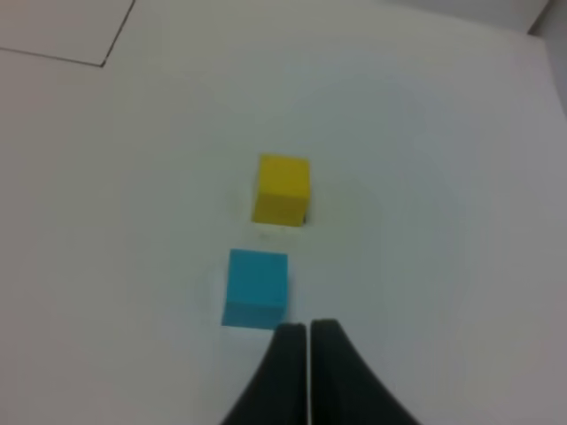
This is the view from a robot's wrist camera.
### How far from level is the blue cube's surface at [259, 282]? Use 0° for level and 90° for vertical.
3°.

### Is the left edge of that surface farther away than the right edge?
No.

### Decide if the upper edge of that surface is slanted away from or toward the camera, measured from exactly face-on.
Away from the camera.

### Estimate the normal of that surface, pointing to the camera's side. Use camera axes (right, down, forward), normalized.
(0.20, -0.55, -0.81)

